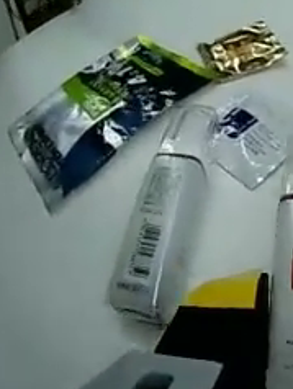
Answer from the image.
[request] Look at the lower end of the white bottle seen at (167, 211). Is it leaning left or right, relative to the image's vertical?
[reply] left
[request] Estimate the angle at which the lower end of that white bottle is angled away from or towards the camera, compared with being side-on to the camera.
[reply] towards by 32 degrees
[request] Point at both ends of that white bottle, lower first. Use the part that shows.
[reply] (145, 320) and (198, 103)
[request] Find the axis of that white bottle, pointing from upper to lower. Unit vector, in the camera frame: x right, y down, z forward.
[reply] [-0.28, 0.82, -0.50]
